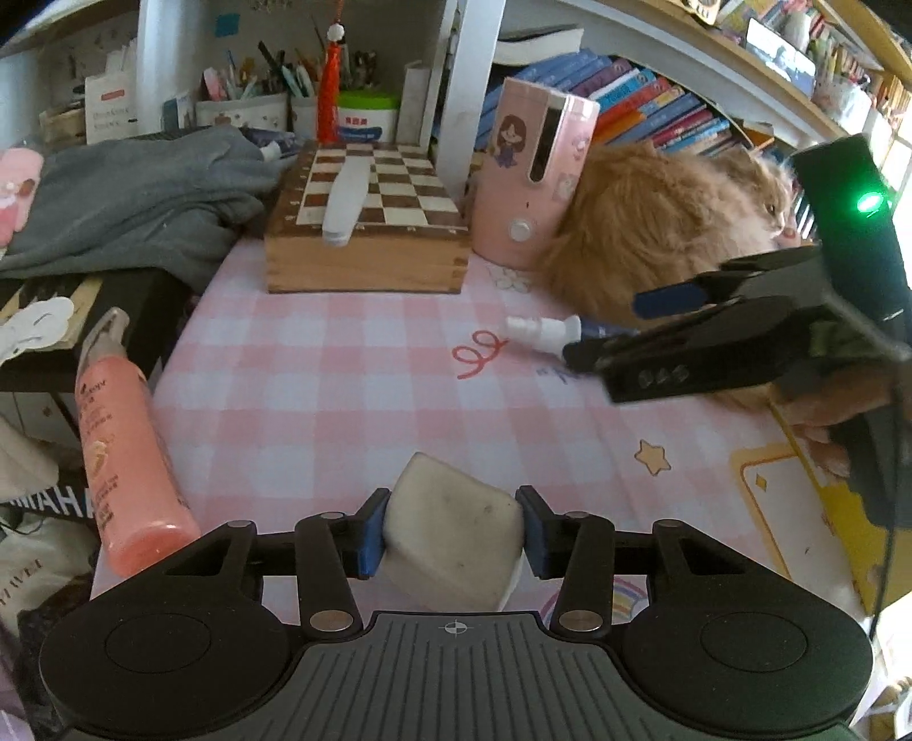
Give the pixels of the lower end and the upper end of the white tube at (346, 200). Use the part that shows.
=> (333, 245) and (360, 156)
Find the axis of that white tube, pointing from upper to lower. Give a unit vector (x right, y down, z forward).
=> [0.12, 0.68, -0.72]
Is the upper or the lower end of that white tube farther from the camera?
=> The upper end.
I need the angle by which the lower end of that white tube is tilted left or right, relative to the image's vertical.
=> 17° left.
